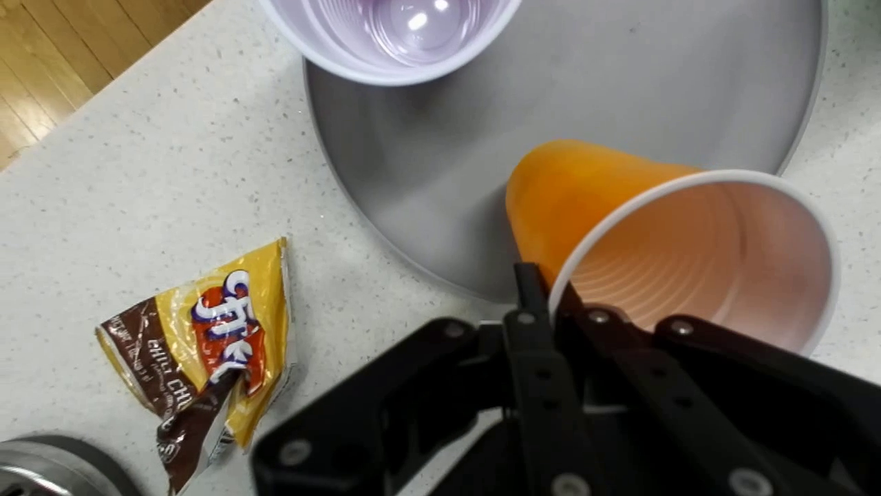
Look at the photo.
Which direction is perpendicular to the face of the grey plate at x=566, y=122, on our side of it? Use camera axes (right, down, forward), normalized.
x=-0.03, y=0.21, z=-0.98
